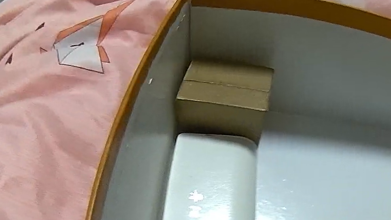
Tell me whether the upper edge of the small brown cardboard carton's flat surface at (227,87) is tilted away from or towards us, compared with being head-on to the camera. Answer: away
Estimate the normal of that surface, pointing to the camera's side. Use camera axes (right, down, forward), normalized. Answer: x=-0.02, y=-0.62, z=-0.78
